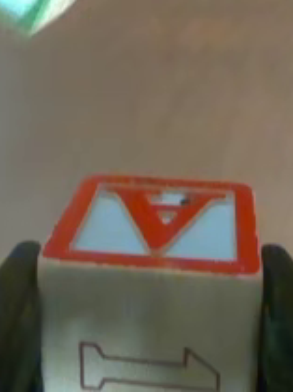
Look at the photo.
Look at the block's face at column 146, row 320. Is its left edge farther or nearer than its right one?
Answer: farther
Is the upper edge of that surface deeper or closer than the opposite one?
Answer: closer
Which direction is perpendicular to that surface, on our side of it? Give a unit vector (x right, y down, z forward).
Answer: x=-0.14, y=0.47, z=-0.87
